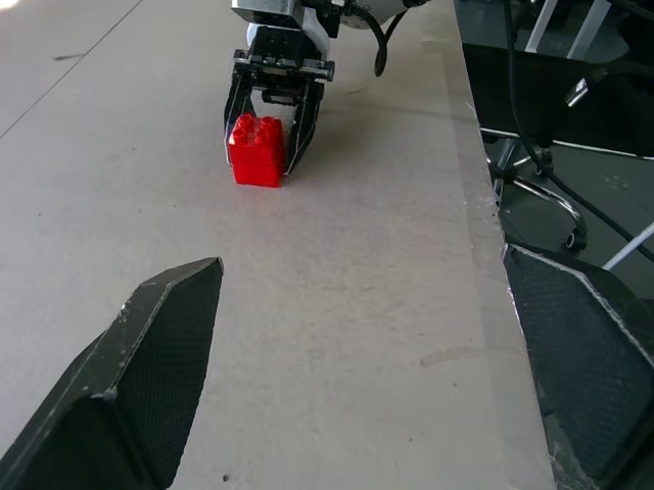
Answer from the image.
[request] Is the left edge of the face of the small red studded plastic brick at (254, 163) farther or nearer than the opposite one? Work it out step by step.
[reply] Normal (right, down, forward): x=-0.14, y=0.74, z=-0.66
Result: Farther
